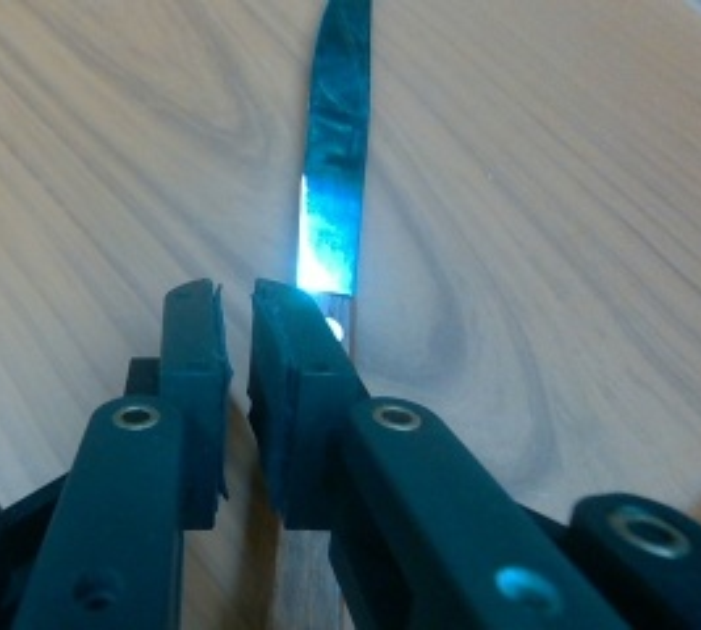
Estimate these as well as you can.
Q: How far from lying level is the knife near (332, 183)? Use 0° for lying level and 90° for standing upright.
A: 0°
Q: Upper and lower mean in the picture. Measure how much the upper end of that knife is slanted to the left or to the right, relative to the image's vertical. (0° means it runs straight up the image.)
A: right by 4°
